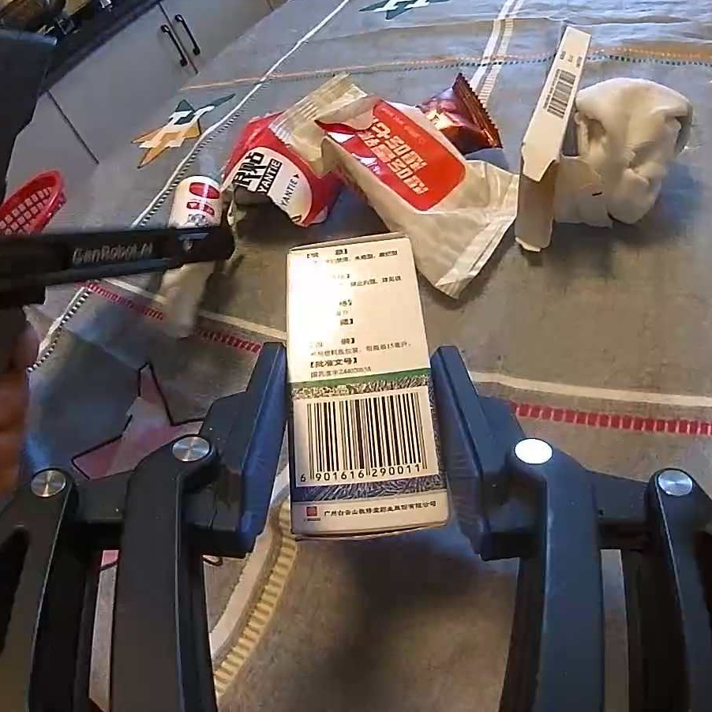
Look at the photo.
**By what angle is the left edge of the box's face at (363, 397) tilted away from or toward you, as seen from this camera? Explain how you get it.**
Normal (right, down, forward): (-0.08, -0.40, -0.91)
Result: away by 4 deg

